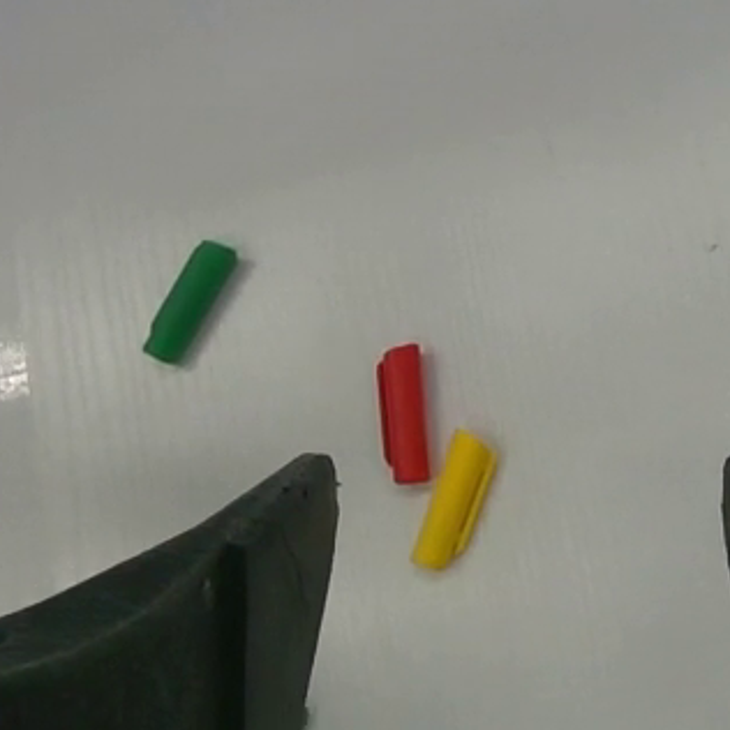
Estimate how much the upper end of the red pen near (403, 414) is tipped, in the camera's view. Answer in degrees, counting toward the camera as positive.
-6
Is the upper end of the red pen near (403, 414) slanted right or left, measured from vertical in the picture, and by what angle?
5 degrees left
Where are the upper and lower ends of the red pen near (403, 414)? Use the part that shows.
(396, 345) and (409, 484)
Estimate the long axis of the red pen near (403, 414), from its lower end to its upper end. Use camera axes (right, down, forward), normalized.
[-0.08, -0.98, 0.16]
